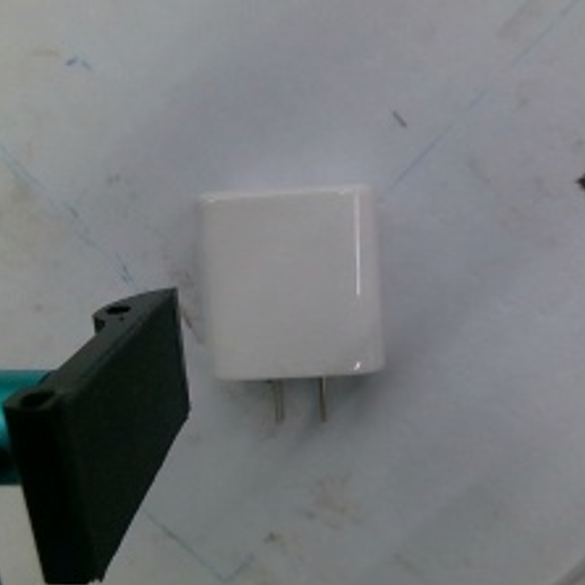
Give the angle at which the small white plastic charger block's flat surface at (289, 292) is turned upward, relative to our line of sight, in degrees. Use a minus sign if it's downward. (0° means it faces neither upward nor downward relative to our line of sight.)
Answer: -1
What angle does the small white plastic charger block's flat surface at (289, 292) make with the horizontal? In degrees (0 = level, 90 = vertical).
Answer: 2 deg.
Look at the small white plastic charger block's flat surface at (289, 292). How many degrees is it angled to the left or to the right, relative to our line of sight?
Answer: 8 deg left.
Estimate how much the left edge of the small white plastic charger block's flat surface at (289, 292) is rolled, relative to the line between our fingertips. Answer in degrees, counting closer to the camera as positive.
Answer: -2
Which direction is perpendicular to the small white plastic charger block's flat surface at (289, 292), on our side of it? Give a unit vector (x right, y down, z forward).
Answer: x=-0.14, y=0.01, z=-0.99
